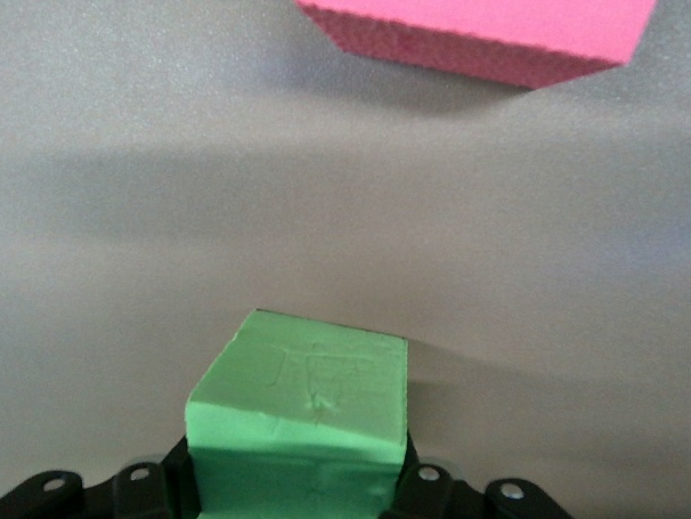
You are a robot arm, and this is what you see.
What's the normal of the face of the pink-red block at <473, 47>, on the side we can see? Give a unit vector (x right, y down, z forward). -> x=-0.20, y=0.93, z=0.31
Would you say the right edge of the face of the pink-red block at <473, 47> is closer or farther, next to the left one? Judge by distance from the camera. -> closer
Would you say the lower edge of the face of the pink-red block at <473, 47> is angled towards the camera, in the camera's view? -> no
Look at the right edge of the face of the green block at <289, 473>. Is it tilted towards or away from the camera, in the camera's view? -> towards
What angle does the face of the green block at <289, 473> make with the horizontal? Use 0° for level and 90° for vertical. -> 3°
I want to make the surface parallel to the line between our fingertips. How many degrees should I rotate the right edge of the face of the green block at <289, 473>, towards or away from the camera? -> turn it 8° away from the camera
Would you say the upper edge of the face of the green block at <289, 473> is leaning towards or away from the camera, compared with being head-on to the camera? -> towards
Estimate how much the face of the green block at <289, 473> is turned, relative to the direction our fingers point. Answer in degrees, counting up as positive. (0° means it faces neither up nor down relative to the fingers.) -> -14
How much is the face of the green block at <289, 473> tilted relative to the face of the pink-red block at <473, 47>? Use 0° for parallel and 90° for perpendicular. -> 89°
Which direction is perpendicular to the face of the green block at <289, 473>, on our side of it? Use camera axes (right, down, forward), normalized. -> x=-0.10, y=0.28, z=-0.96
